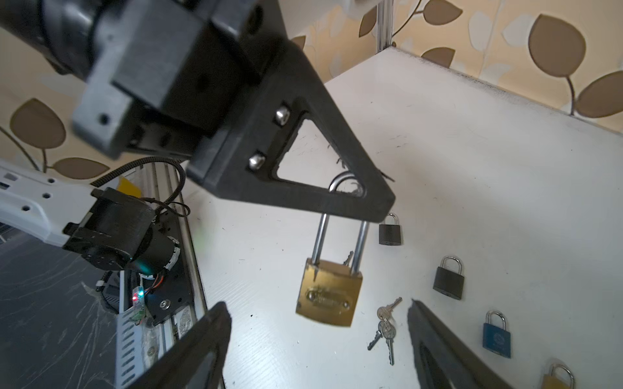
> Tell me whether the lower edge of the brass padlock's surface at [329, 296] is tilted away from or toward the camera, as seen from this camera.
Away.
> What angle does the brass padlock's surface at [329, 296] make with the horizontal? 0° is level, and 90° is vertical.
44°.
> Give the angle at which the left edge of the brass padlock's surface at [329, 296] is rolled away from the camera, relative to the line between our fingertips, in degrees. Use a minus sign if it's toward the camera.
-3
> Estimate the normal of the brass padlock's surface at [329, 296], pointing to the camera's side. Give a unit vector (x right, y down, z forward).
(0.02, 0.12, -0.99)
